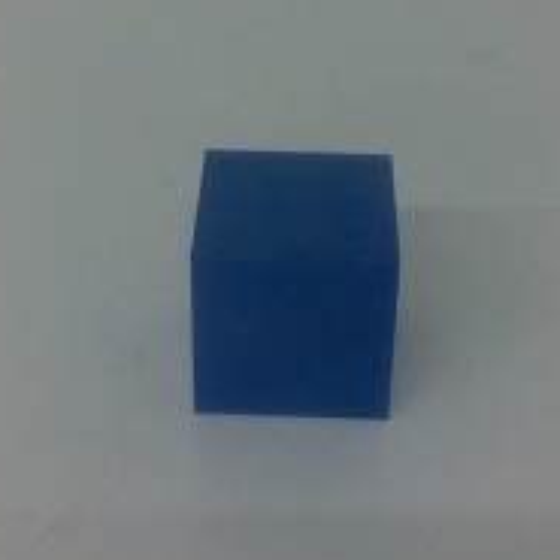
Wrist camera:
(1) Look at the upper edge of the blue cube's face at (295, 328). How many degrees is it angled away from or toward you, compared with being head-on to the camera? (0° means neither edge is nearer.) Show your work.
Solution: Normal (right, down, forward): (-0.05, 0.65, -0.76)
Result: 43° toward
